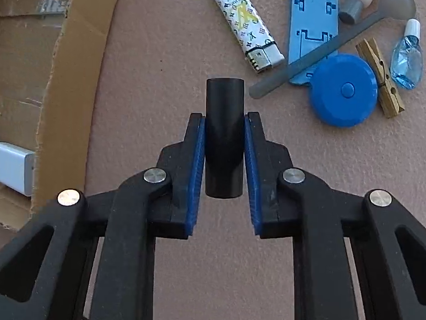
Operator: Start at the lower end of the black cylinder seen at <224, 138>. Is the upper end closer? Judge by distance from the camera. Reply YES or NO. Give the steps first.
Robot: Ends: upper <222, 78>; lower <225, 198>
Axis, lower to upper (right, down, forward): [-0.03, -0.96, -0.26]
Result: YES
